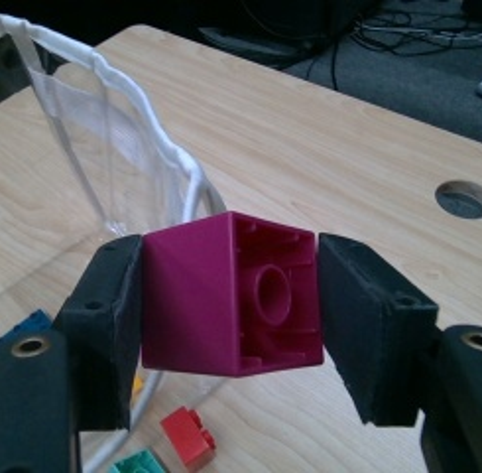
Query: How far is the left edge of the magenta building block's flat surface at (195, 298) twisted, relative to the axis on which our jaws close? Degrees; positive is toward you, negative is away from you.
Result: -38
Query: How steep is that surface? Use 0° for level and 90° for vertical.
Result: 42 degrees.
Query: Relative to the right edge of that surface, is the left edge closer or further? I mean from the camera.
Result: Further.
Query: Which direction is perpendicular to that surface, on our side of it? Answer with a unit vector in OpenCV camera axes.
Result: x=-0.52, y=-0.09, z=-0.85
